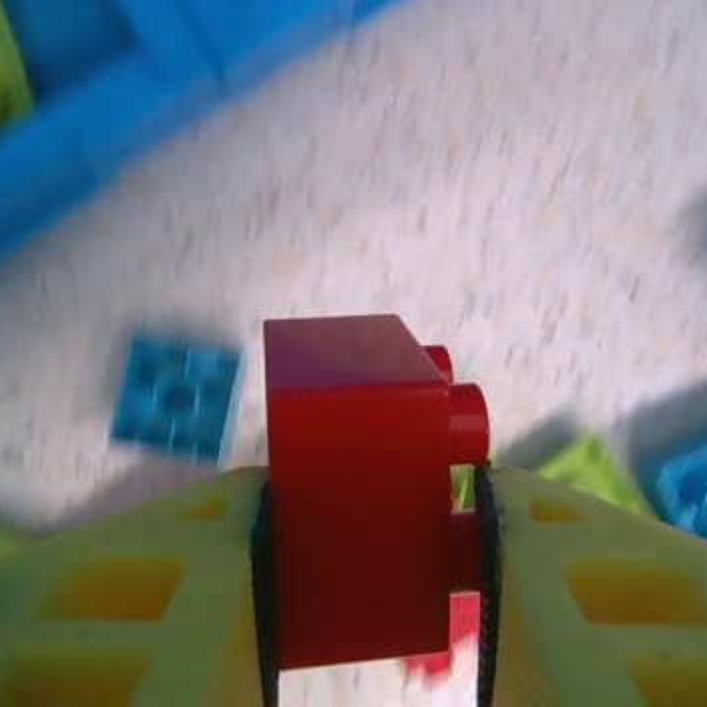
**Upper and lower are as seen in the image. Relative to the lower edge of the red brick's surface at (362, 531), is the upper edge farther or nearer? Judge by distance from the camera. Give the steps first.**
Normal (right, down, forward): x=0.10, y=0.26, z=-0.96
Result: nearer

